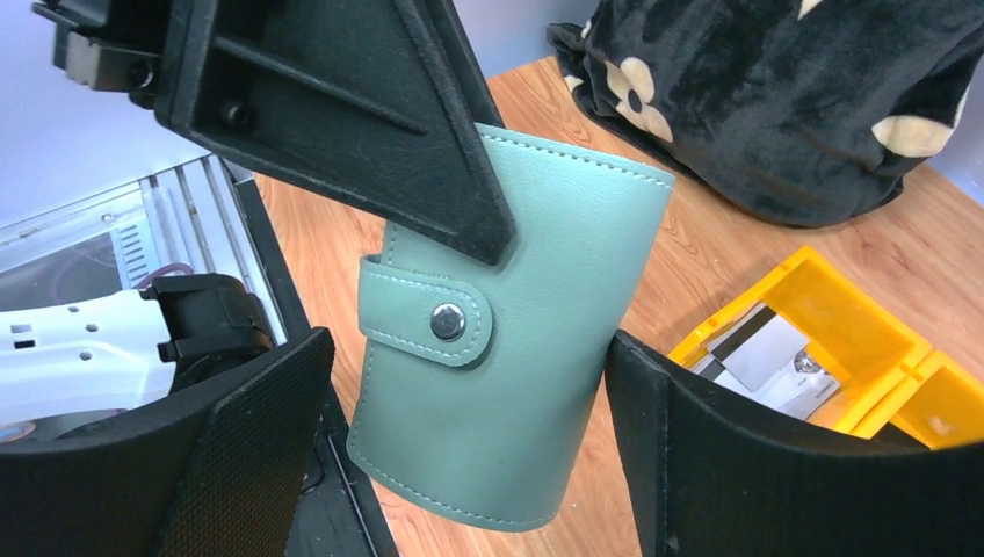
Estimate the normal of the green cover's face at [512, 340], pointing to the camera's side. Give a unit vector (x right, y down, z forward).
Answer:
[-0.05, 0.20, -0.98]
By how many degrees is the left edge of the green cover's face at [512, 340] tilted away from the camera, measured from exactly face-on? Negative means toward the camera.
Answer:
1
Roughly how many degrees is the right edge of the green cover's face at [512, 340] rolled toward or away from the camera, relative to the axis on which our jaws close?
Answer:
3° toward
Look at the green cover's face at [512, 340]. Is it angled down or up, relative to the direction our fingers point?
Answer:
up
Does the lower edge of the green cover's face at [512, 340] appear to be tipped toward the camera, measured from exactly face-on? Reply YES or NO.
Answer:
NO
